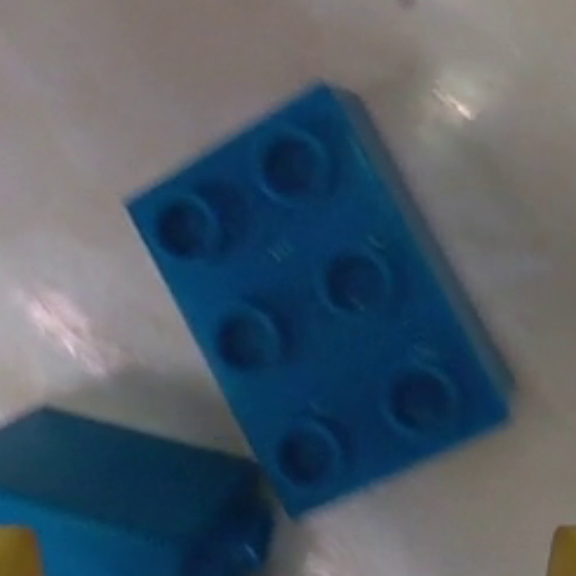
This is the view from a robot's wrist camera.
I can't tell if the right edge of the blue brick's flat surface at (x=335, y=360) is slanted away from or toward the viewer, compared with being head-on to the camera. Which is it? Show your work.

Normal (right, down, forward): (-0.24, 0.08, -0.97)
Result: Toward the viewer.

